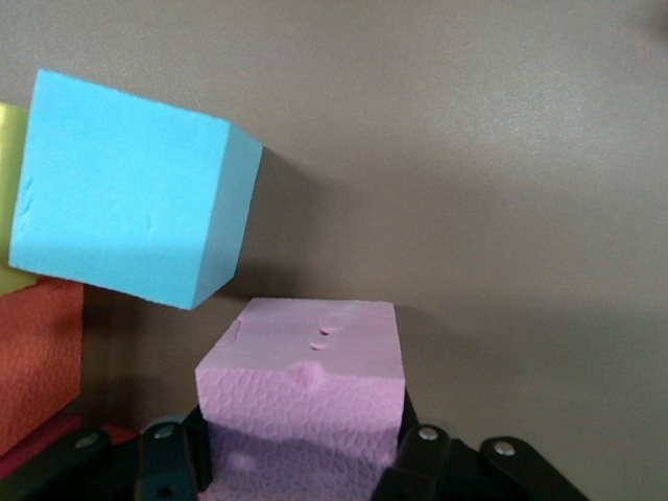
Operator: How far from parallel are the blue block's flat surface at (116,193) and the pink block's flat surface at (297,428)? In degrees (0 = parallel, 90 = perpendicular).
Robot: 11 deg
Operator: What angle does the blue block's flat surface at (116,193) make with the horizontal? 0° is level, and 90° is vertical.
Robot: 3 deg
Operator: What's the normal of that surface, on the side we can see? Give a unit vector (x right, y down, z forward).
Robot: [0.03, 0.07, -1.00]
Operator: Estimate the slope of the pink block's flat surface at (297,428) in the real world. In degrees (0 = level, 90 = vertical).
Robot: 8 deg
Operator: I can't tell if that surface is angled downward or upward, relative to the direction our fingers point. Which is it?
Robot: downward
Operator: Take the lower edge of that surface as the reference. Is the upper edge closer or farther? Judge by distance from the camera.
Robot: closer
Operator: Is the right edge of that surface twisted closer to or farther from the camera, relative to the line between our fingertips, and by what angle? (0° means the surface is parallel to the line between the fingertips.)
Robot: 3 deg closer to the camera
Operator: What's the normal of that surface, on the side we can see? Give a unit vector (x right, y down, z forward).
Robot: [-0.06, 0.23, -0.97]
